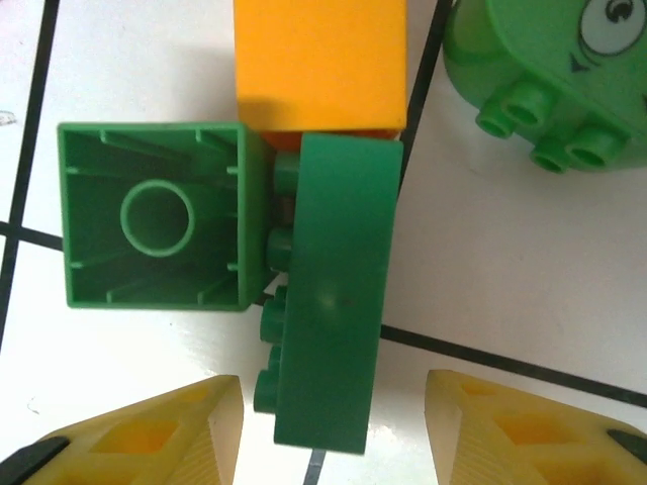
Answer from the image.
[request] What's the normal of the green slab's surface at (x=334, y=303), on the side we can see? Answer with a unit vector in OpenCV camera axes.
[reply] x=-0.01, y=0.13, z=-0.99
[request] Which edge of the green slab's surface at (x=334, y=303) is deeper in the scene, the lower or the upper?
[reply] lower
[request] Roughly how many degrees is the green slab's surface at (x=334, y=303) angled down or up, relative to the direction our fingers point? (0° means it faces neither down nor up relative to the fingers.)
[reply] up by 18°
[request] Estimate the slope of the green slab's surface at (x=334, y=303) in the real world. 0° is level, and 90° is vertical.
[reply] 3°
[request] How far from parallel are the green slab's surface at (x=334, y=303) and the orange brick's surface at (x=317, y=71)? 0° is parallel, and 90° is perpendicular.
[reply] 5°
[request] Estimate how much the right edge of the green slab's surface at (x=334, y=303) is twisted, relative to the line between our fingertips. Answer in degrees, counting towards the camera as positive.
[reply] 0
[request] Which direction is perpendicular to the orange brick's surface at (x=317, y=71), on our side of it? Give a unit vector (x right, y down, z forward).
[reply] x=-0.08, y=0.09, z=-0.99
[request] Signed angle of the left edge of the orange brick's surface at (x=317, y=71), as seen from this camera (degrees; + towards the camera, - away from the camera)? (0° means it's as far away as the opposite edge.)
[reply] -6
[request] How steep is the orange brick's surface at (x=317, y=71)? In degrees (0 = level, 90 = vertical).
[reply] 2°
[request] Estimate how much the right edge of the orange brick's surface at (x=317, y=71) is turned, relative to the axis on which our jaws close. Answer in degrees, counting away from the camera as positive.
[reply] -4
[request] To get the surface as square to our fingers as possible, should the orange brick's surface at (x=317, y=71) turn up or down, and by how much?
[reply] turn it down by 21°
